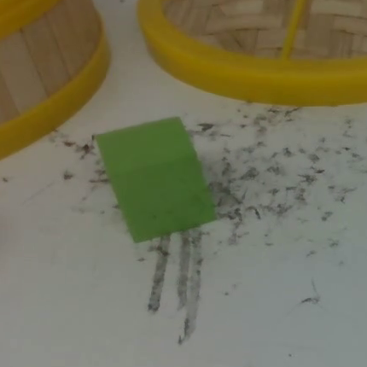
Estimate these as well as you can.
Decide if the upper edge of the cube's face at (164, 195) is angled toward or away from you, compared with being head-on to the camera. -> Toward me.
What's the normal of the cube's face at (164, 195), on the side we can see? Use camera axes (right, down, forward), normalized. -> (0.14, 0.48, -0.87)
